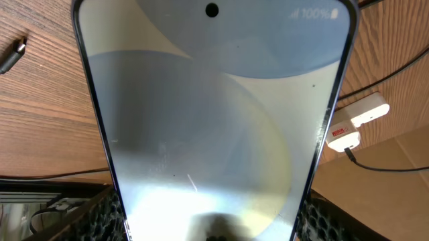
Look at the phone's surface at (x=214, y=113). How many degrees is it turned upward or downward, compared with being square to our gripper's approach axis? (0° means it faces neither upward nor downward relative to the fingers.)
0°
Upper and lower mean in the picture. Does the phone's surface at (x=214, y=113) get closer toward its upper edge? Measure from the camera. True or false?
true
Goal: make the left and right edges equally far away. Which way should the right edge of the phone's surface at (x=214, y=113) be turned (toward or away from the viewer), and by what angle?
turn it away from the viewer by 3°
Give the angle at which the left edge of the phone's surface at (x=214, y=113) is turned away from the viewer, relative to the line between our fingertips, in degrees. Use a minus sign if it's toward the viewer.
3
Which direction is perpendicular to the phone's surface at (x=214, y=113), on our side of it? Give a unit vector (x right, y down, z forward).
x=-0.05, y=0.43, z=-0.90
